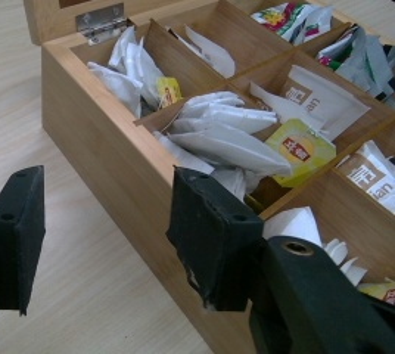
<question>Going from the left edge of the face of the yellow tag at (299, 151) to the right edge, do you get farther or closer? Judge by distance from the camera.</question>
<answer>closer</answer>
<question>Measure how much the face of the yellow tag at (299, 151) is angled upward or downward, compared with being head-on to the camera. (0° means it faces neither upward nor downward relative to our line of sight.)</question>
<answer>13° down</answer>
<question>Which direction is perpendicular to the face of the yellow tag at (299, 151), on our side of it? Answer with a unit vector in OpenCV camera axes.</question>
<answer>x=-0.44, y=0.27, z=-0.85</answer>
